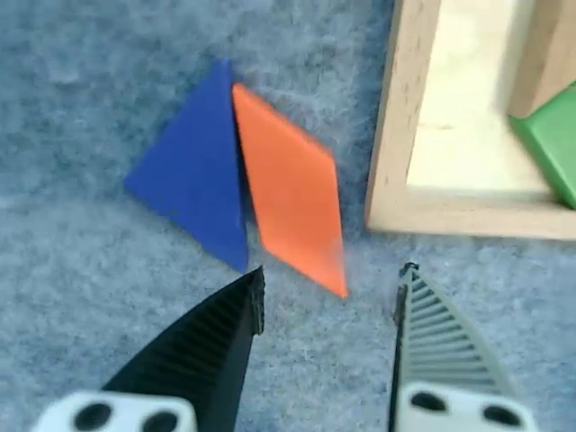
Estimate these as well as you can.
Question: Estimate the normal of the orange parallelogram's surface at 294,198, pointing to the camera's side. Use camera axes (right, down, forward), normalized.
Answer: x=-0.01, y=0.44, z=-0.90

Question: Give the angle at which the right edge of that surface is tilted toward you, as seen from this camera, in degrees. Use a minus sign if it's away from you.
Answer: 0

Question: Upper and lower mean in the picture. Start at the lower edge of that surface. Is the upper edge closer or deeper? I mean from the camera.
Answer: Closer

